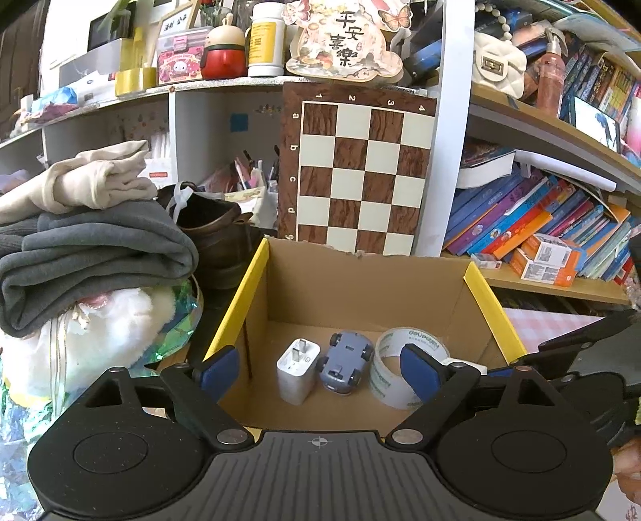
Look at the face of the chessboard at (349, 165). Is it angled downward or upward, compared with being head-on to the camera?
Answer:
down
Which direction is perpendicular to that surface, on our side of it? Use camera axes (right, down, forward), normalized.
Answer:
x=-0.06, y=0.48, z=-0.88
